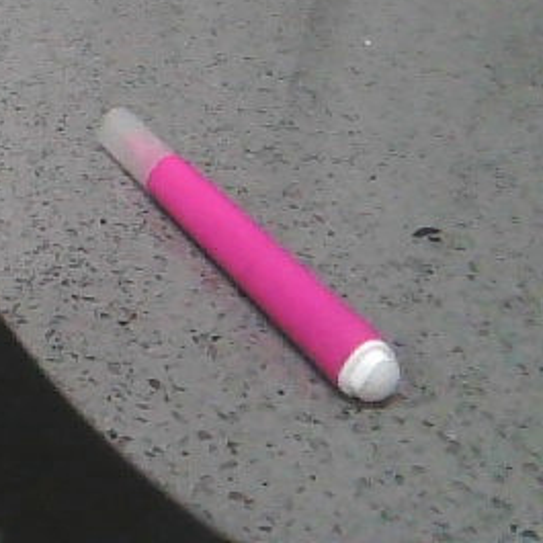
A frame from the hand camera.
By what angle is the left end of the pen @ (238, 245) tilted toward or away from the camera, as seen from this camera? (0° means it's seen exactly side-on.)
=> 45 deg away from the camera.
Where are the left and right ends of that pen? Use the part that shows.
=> (105, 116) and (392, 394)
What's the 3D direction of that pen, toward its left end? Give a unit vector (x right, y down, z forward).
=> x=-0.53, y=-0.53, z=0.66
